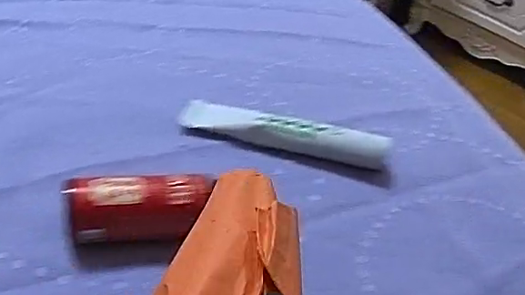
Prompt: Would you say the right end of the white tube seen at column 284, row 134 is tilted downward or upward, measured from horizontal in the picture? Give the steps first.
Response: Ends: right column 389, row 157; left column 179, row 112
Result: down

